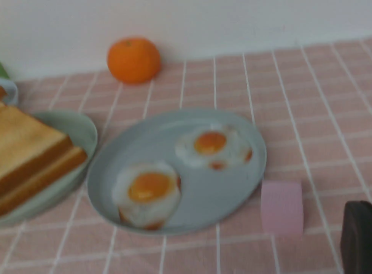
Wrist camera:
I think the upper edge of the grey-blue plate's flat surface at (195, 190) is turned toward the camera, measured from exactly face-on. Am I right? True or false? False
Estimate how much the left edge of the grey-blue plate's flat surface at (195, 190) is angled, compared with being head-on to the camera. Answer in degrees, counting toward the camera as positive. -12
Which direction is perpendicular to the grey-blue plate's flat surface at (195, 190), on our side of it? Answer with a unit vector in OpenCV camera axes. [-0.16, -0.76, -0.63]
